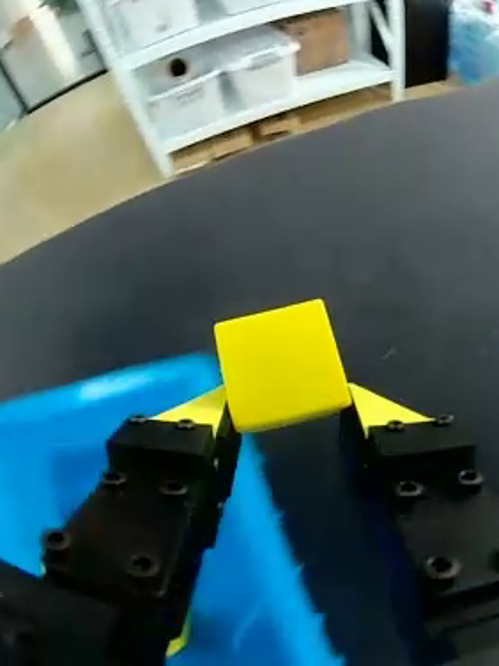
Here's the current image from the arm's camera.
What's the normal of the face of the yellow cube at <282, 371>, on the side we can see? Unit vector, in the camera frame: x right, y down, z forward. [-0.11, -0.28, -0.95]
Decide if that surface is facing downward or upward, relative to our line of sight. upward
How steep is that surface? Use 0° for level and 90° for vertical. 11°
